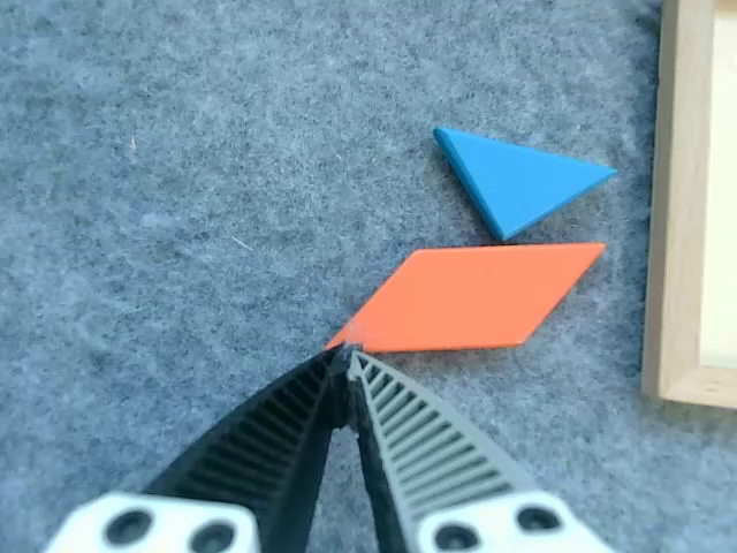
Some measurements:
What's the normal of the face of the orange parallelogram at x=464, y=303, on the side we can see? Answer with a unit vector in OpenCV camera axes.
(-0.02, -0.10, -0.99)

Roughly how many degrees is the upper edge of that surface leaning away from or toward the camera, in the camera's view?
Away from the camera by 3°

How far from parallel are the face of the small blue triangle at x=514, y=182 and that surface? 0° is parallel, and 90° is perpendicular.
3°

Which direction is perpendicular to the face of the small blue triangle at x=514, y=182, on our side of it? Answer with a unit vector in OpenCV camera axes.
(-0.02, -0.05, -1.00)

